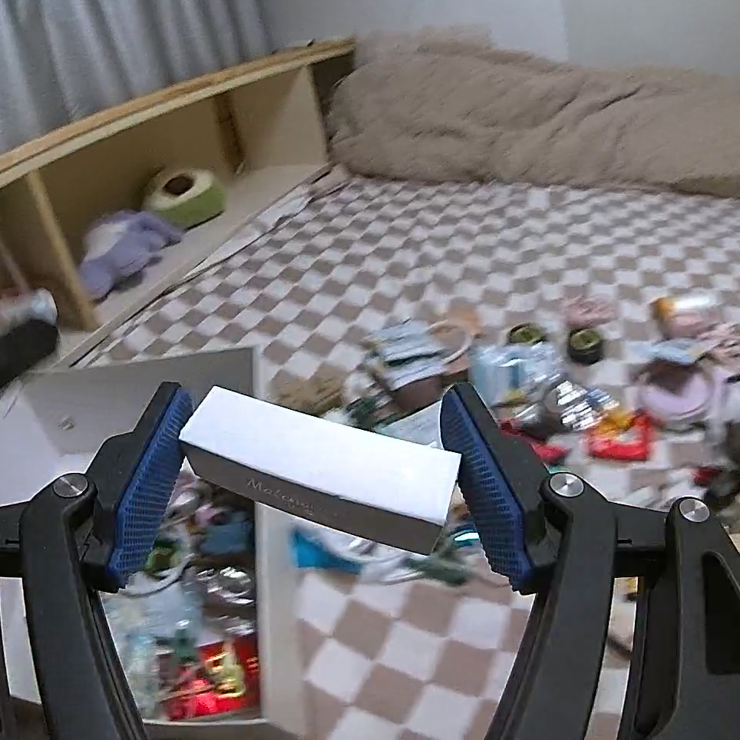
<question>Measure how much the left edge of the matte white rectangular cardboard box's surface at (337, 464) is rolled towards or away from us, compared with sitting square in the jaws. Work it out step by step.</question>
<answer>Normal (right, down, forward): [0.00, -0.67, -0.75]
Line between the fingertips: [0.99, -0.01, 0.11]
Result: away from us by 4 deg</answer>
